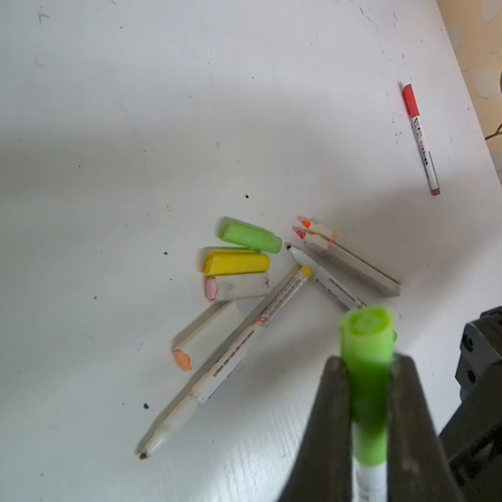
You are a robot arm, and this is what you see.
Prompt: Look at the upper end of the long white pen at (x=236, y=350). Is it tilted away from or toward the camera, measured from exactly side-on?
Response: away

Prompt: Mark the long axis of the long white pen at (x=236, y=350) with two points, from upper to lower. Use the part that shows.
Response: (x=308, y=267) and (x=141, y=459)

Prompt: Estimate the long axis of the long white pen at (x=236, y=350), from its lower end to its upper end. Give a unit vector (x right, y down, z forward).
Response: [0.63, -0.53, 0.56]

